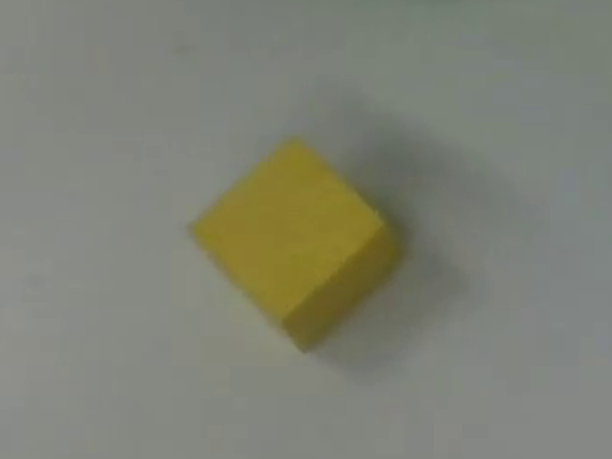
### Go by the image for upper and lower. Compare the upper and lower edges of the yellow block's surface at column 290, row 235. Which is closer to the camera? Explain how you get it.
Normal (right, down, forward): (-0.15, -0.25, -0.96)
Result: the lower edge

